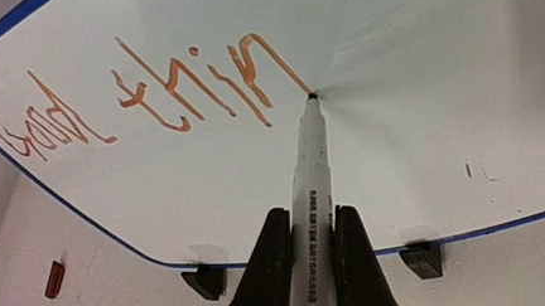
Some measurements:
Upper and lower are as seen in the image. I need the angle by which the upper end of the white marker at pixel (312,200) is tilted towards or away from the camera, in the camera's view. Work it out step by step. Ends: upper (314,95); lower (311,305)
Axis, lower to upper (right, down, forward): (0.10, -0.52, 0.85)
Result: Away from the camera by 57 degrees
